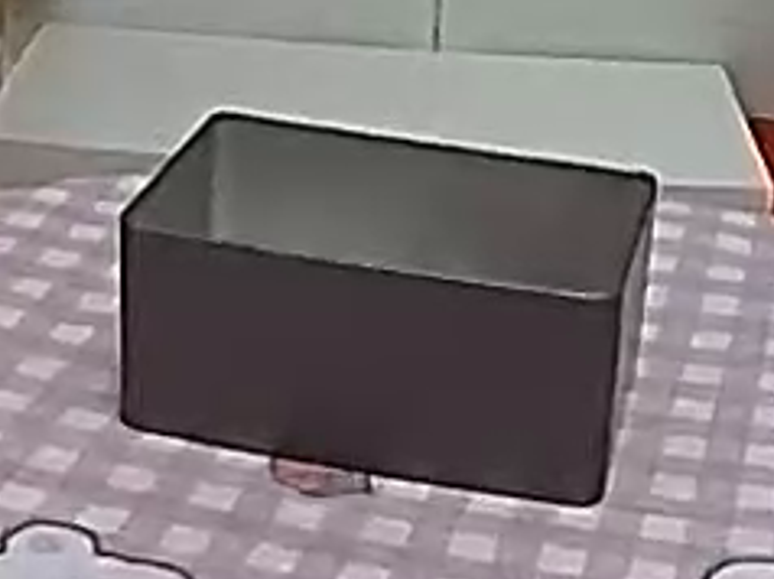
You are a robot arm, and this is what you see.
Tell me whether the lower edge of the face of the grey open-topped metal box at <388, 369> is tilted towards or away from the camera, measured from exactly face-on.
away

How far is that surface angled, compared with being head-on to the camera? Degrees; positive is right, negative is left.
-14

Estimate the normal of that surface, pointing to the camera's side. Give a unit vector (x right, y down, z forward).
(-0.22, 0.41, -0.89)

